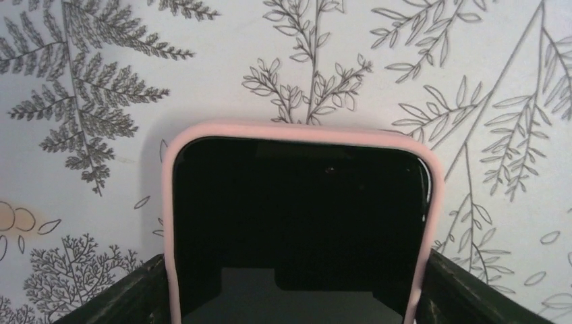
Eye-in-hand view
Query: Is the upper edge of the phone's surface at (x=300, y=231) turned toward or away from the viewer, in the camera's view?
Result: Toward the viewer.
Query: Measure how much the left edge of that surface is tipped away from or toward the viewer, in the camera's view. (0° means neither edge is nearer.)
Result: Toward the viewer by 3 degrees.
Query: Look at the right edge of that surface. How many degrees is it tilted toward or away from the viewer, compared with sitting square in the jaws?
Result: Away from the viewer by 1 degree.
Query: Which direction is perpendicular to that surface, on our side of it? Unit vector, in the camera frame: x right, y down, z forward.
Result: (0.00, 0.27, -0.96)
